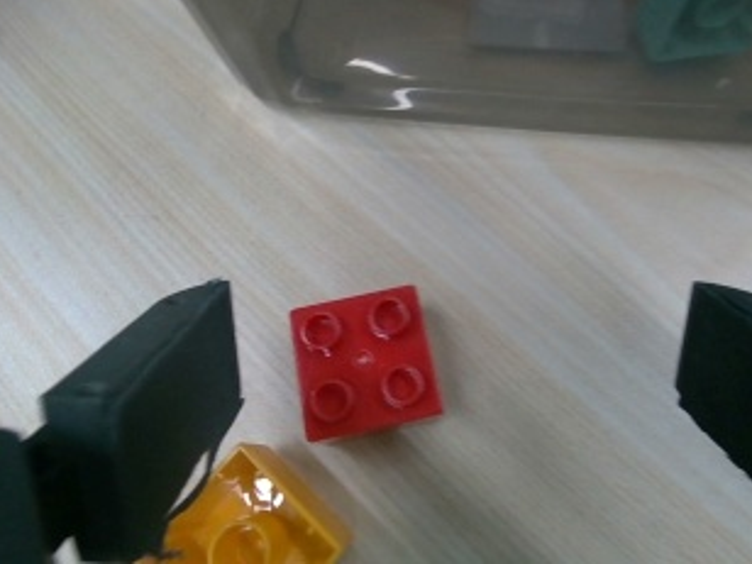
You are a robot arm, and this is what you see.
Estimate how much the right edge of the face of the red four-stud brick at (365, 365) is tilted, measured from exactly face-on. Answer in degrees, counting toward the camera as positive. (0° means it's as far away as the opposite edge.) 6
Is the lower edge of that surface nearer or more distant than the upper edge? Nearer.
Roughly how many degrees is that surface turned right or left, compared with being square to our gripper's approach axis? 2° left.
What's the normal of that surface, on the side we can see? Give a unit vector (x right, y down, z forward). x=-0.08, y=-0.35, z=-0.93
